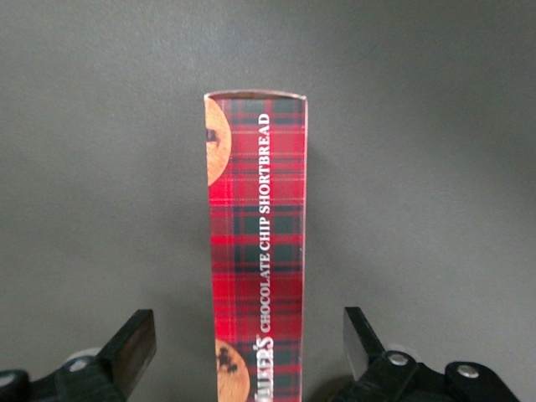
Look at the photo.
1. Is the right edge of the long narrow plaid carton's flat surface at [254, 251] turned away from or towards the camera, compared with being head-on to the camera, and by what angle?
1 deg away.
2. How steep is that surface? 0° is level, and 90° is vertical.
2 deg.
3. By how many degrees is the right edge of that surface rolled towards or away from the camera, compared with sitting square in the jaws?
3 deg away.
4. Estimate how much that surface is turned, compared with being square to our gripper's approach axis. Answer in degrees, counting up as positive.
-3
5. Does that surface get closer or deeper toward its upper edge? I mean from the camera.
Closer.
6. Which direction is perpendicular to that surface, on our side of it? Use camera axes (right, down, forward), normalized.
[0.05, 0.20, -0.98]
